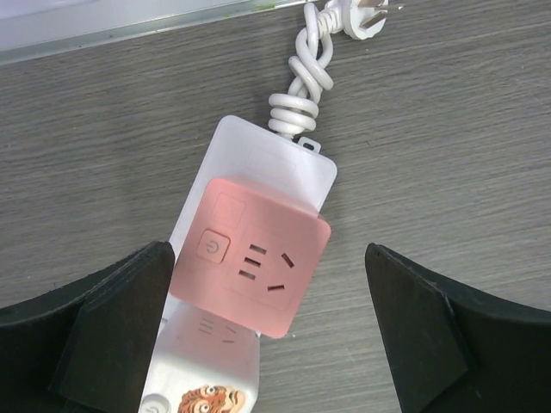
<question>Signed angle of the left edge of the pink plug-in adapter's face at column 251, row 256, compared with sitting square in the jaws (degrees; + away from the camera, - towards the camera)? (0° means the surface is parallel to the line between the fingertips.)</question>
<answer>1</answer>
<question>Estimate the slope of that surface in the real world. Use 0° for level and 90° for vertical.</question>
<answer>2 deg.</answer>
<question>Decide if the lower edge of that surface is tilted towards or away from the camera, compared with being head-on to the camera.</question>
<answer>Away.</answer>
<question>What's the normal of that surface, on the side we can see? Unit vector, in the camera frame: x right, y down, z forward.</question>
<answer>(-0.01, 0.11, -0.99)</answer>
